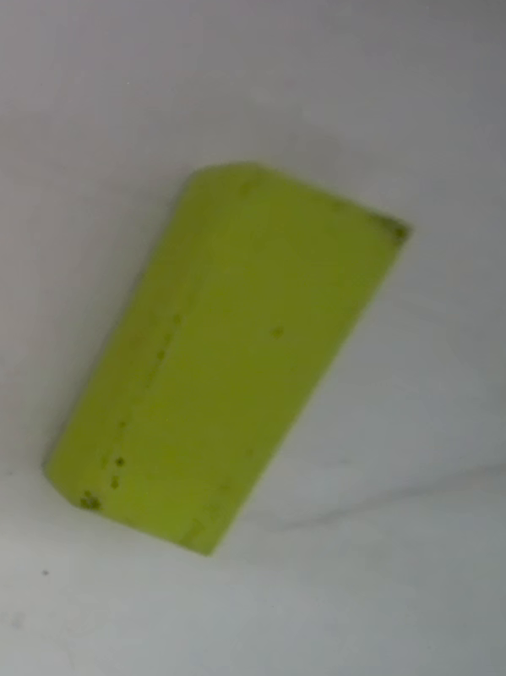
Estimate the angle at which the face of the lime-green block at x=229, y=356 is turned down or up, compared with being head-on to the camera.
down by 12 degrees

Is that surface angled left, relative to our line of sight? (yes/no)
no

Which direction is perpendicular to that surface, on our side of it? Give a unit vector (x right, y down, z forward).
[0.56, 0.15, -0.82]

